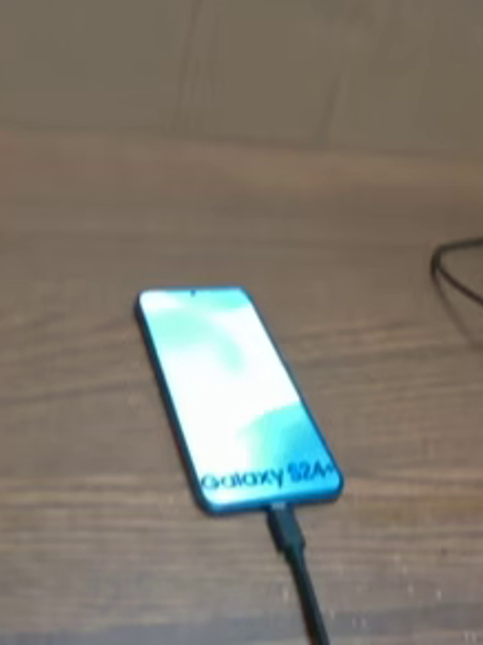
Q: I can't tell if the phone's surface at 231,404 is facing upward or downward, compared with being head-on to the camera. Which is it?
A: Up
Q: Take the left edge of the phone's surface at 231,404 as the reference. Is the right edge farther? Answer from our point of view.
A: Yep
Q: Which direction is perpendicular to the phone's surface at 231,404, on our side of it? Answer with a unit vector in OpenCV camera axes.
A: [0.21, -0.75, -0.63]
